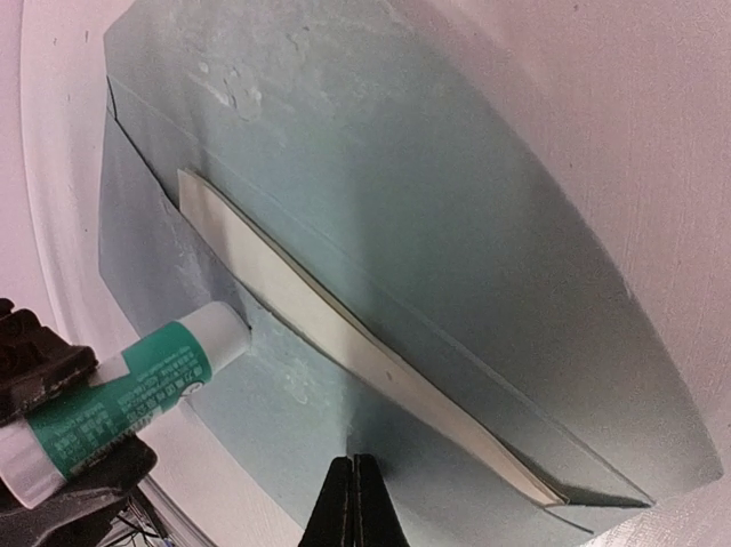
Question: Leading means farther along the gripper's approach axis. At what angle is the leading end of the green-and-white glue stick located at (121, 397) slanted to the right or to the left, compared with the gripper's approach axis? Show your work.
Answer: Ends: right (238, 314); left (5, 484)
Axis, left to right (right, down, forward): (0.43, -0.38, 0.82)
Fingers: (-0.03, -0.44, 0.90)
Result: 27 deg to the right

